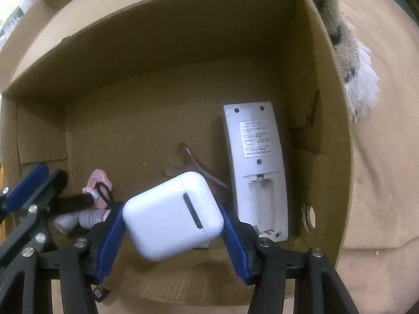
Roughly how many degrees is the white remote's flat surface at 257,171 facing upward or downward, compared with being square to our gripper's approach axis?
19 degrees upward
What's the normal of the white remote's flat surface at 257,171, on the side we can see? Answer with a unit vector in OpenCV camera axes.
[-0.01, -0.08, -1.00]
